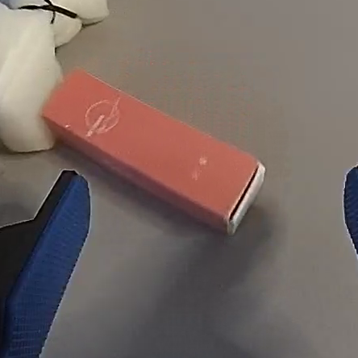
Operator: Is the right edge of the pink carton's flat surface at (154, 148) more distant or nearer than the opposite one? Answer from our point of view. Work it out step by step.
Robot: Normal (right, down, forward): [-0.14, -0.28, -0.95]
Result: Nearer.
